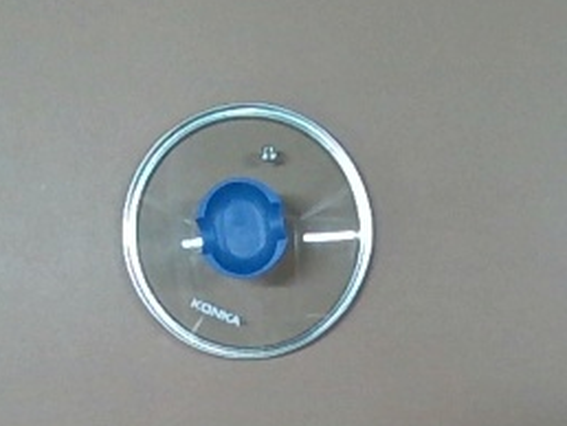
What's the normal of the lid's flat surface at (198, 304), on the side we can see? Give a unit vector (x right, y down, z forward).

(-0.03, -0.11, -0.99)

